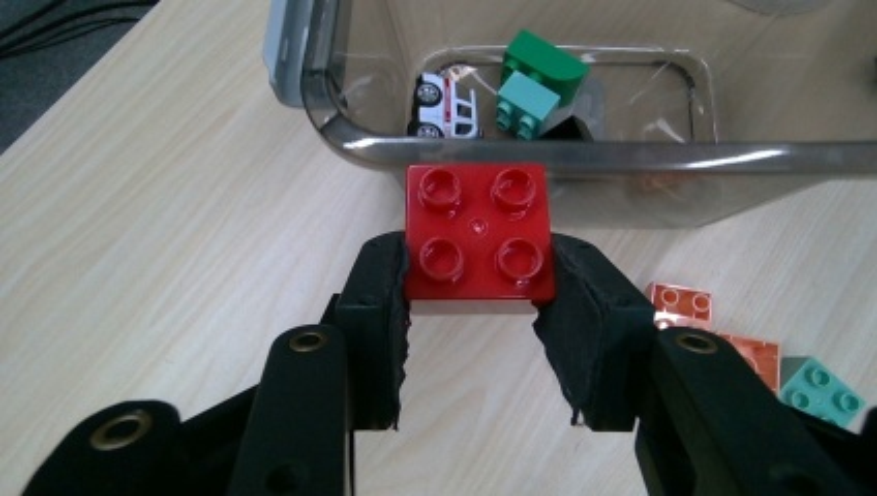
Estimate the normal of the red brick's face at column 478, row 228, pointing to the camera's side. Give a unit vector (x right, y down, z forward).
(0.01, -0.31, -0.95)

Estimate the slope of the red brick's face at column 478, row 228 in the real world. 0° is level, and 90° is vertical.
6 degrees

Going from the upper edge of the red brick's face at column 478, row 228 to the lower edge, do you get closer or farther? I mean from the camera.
Closer

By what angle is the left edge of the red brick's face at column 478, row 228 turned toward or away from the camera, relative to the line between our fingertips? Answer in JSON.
{"direction": "none", "degrees": 0}

